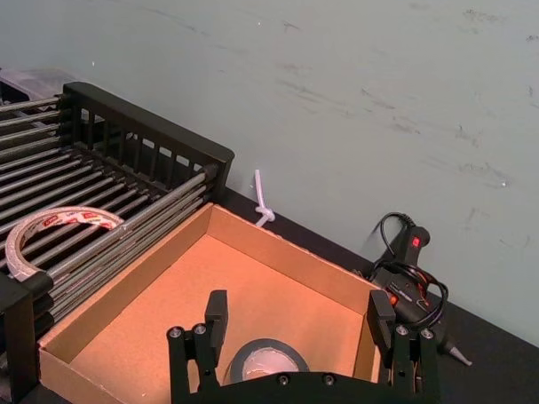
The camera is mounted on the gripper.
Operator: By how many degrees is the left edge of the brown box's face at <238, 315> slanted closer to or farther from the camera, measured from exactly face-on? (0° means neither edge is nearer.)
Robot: closer to the camera by 16 deg
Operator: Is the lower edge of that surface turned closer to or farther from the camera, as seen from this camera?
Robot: closer to the camera
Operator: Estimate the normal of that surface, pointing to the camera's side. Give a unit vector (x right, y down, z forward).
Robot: (0.28, -0.81, -0.52)
